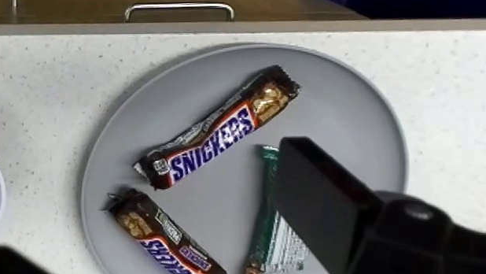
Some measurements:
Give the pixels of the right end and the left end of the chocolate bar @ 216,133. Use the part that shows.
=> 292,78 and 146,183
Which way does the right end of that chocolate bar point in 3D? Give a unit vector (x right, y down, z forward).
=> (0.79, -0.61, 0.06)
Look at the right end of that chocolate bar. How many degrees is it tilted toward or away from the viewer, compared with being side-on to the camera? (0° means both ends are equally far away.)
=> Away by 2°
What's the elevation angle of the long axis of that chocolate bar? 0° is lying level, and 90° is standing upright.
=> 3°
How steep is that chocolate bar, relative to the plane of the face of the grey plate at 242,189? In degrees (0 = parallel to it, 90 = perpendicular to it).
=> 3°
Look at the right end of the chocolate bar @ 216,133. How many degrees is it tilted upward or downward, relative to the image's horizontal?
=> Up by 36°
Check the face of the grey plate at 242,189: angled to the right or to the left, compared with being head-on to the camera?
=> Right
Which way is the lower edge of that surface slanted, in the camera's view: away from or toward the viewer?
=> Away
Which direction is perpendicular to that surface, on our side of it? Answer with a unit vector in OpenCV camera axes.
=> (0.33, 0.43, -0.84)
